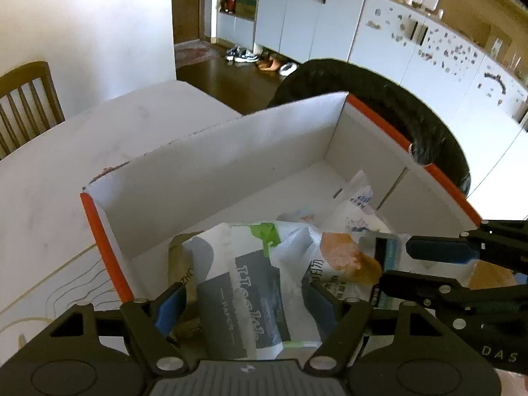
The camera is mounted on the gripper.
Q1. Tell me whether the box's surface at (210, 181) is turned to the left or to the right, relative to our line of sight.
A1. Right.

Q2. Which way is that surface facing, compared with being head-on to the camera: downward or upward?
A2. Down.

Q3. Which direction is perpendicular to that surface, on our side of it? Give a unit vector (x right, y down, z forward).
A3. (0.62, 0.63, -0.47)

